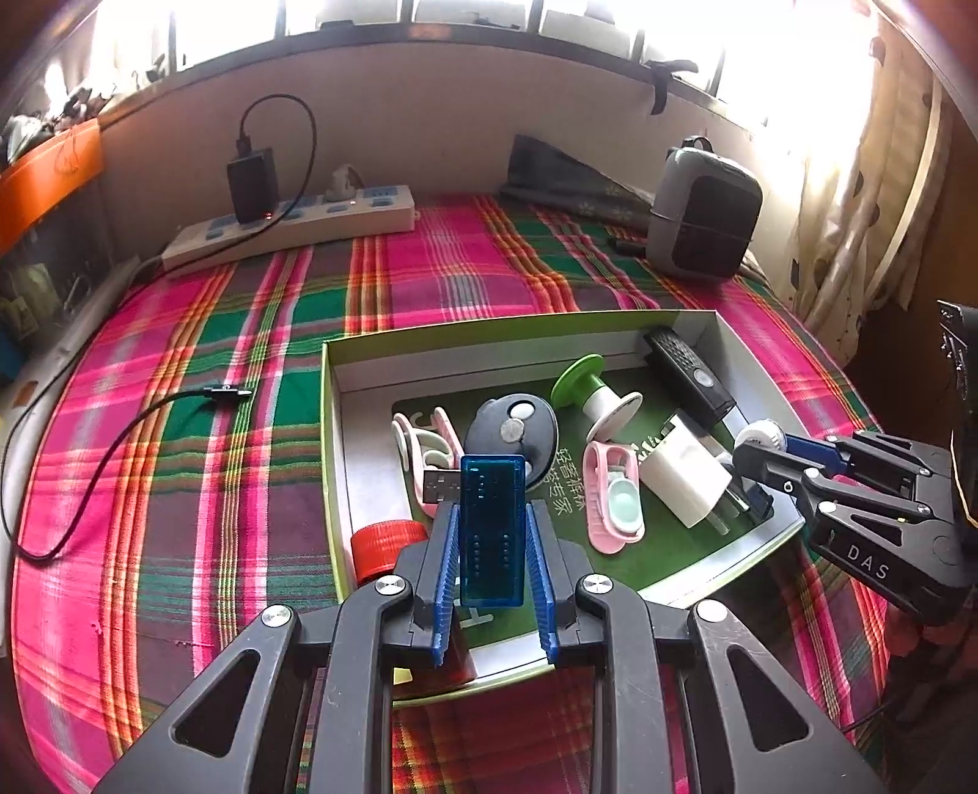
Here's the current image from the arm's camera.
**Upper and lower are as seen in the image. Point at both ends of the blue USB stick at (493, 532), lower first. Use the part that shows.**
(493, 608) and (493, 455)

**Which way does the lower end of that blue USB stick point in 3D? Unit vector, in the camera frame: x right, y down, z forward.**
x=0.00, y=0.96, z=-0.28

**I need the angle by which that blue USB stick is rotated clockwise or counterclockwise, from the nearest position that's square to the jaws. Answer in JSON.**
{"direction": "none", "degrees": 0}

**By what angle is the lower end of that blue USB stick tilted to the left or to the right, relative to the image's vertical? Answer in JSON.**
{"direction": "none", "degrees": 0}

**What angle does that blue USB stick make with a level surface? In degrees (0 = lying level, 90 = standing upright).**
25°

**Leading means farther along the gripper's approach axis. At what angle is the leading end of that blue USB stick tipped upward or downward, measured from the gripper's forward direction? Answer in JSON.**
{"direction": "up", "degrees": 61}

